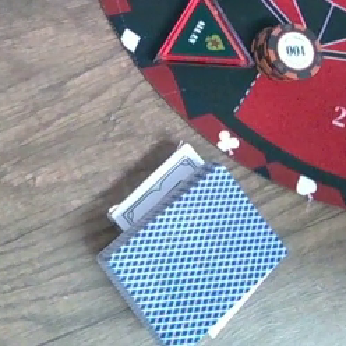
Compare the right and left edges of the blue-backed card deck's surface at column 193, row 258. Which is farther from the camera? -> the right edge
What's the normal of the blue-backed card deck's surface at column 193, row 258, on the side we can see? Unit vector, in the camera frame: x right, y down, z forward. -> [0.25, -0.06, -0.97]
